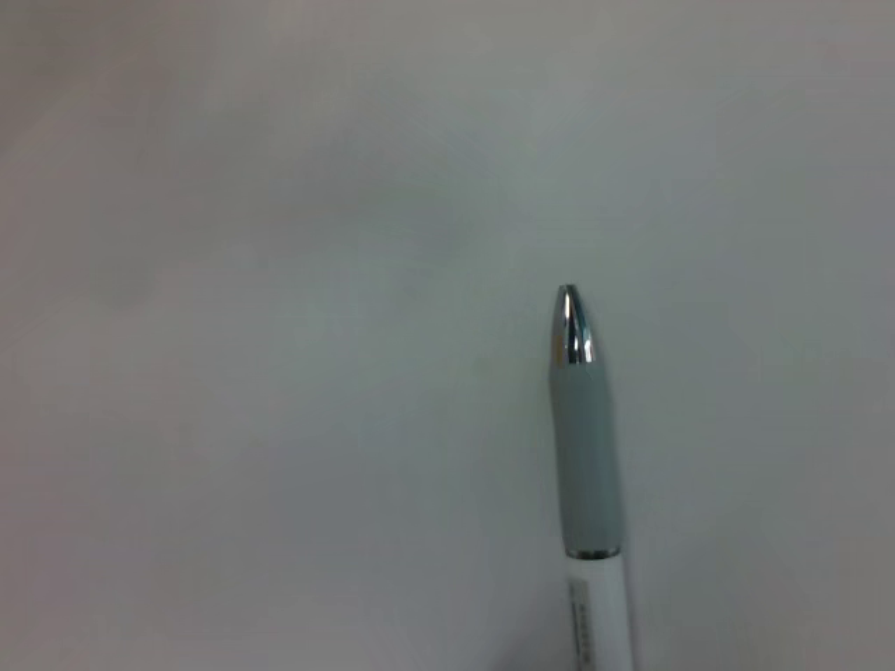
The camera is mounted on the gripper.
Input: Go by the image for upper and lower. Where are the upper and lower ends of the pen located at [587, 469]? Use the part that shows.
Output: [570, 285] and [605, 670]
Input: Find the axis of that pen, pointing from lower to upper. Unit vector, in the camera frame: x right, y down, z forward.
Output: x=-0.08, y=-1.00, z=0.01
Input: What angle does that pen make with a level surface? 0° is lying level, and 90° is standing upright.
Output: 2°
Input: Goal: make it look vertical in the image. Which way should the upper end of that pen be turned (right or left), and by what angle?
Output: turn it right by 5°
